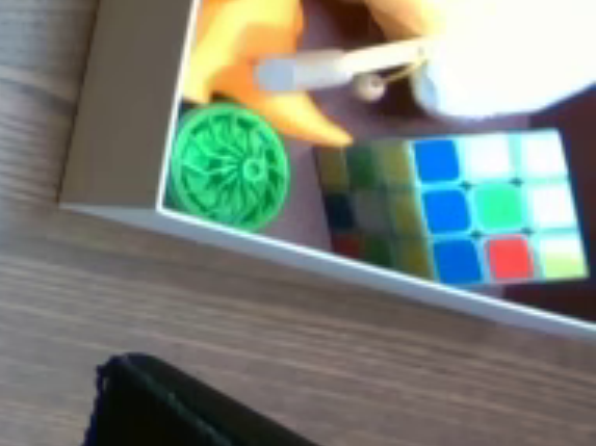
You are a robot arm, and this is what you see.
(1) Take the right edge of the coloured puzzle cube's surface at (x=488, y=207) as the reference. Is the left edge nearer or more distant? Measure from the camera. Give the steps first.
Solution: Normal (right, down, forward): x=0.51, y=0.05, z=-0.86
Result: nearer
